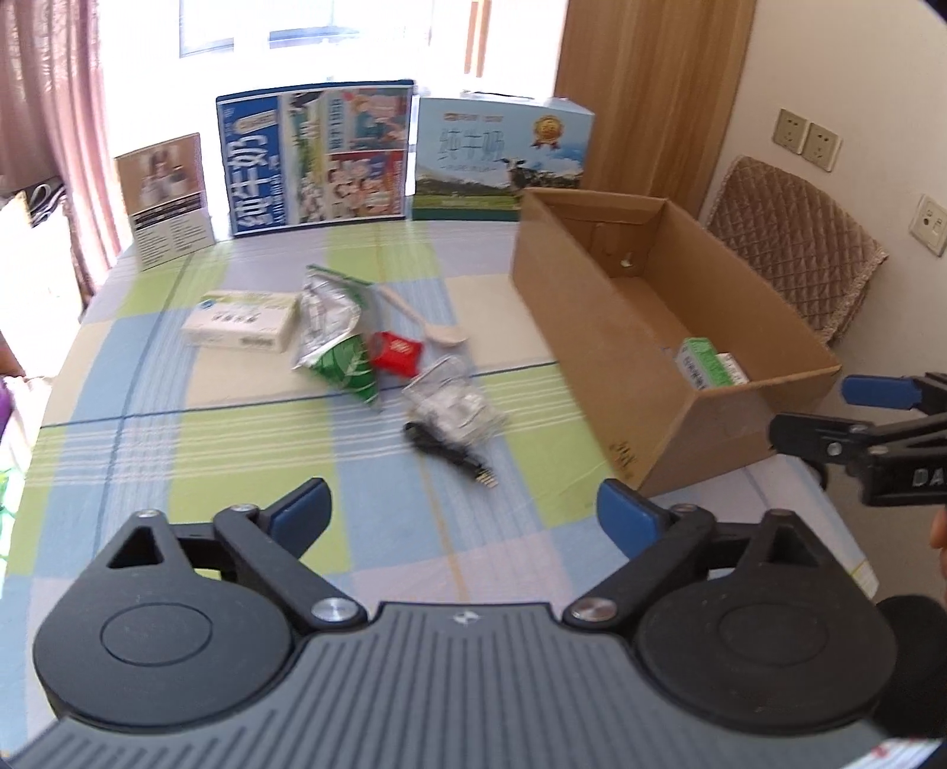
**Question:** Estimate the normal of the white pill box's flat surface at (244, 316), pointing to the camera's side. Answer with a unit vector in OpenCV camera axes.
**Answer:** (0.12, -0.67, -0.73)

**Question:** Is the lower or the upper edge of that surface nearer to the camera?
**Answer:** The lower edge.

